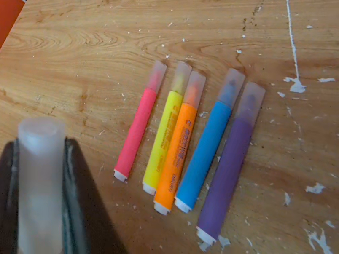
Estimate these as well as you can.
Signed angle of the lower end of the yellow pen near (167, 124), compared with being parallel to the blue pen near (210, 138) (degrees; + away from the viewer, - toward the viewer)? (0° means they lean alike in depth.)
-6
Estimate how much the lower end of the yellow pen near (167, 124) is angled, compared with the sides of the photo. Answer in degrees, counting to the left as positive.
16
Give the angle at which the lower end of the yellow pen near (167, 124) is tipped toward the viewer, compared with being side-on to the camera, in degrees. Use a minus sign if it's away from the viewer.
14
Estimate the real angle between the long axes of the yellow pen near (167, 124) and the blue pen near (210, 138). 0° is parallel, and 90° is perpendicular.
10°
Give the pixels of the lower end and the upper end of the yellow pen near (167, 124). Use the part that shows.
(147, 192) and (185, 63)
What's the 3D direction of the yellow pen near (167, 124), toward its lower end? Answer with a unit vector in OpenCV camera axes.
x=-0.34, y=0.91, z=-0.24
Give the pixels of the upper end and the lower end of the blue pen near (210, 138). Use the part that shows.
(238, 70) and (181, 210)
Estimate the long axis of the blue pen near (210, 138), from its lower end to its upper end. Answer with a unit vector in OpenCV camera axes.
x=0.47, y=-0.87, z=0.14
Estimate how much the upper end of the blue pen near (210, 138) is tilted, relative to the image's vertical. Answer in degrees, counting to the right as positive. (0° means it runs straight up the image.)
22
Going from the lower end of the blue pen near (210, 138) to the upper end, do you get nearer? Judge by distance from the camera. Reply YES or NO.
NO
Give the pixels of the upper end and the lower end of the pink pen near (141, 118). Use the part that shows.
(161, 62) and (119, 180)
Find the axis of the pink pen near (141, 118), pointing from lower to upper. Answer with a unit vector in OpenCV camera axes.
x=0.38, y=-0.91, z=0.18
